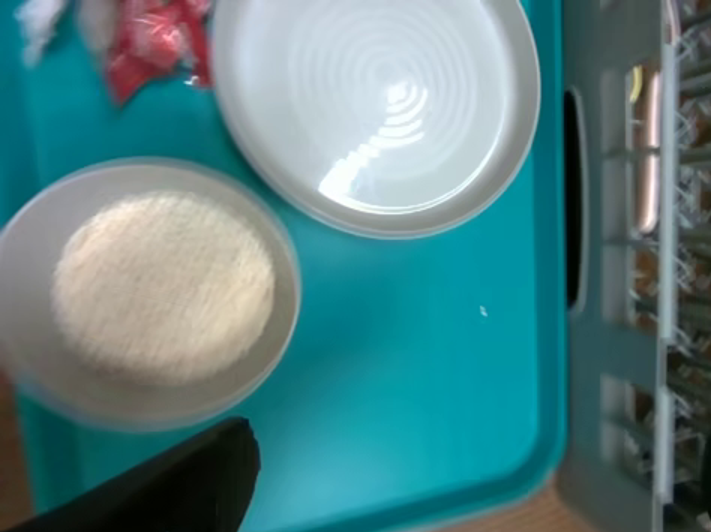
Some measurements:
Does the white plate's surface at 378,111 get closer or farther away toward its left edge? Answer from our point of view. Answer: Closer.
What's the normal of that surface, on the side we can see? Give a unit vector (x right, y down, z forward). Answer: [0.15, 0.09, -0.98]
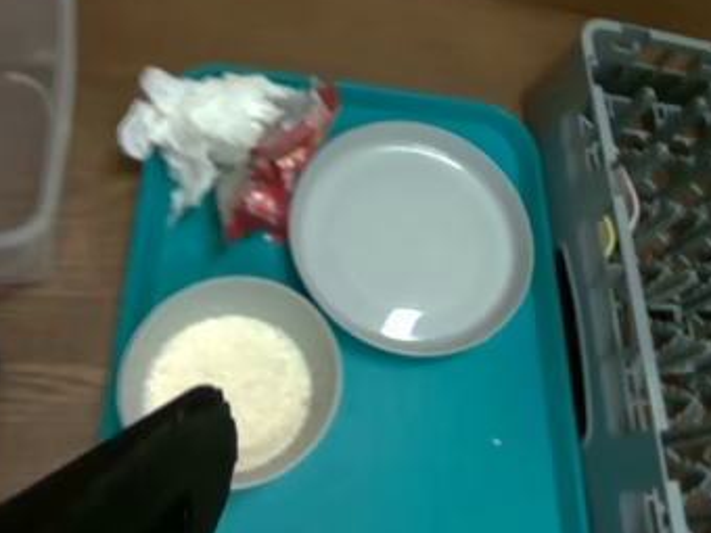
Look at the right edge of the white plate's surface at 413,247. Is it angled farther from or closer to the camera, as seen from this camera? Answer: Farther.
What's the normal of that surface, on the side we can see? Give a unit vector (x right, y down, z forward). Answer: [0.21, -0.32, -0.92]
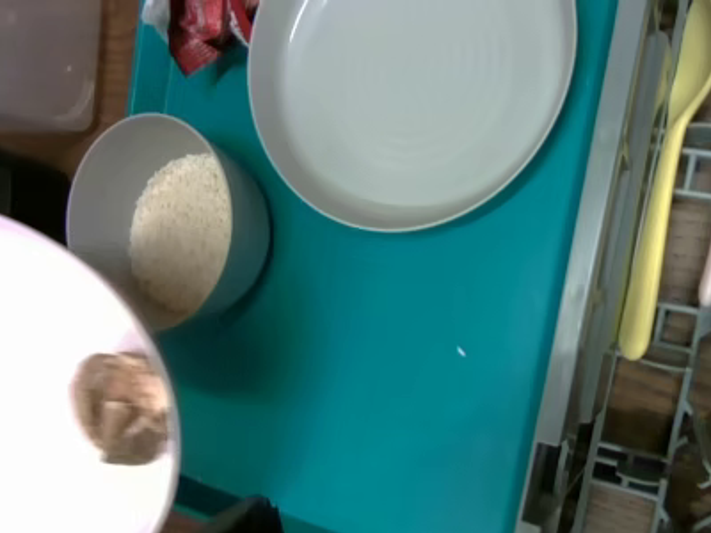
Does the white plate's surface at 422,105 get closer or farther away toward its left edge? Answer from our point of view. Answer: Farther away.
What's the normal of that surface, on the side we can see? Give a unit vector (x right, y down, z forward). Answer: [-0.50, -0.06, -0.87]
